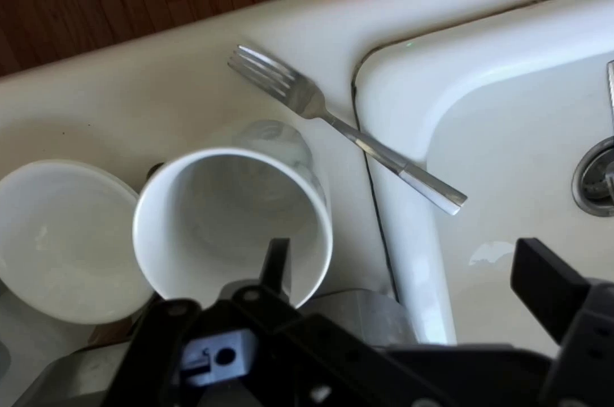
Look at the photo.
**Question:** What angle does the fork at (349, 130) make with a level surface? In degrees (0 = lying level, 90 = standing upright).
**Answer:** 7°

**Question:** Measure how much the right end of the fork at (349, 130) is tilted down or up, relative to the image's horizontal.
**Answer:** down by 35°

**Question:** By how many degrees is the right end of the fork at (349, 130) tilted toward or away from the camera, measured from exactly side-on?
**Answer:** toward by 1°

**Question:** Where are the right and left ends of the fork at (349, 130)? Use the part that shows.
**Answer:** (460, 208) and (234, 50)

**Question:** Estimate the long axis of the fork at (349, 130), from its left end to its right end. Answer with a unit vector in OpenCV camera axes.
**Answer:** (0.83, 0.57, 0.01)

